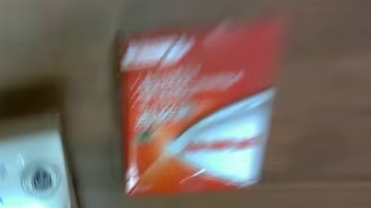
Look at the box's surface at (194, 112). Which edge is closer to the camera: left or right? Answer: The left edge
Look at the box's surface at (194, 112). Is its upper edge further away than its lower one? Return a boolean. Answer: False
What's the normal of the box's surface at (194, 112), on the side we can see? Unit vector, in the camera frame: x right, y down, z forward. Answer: (0.31, 0.28, -0.91)
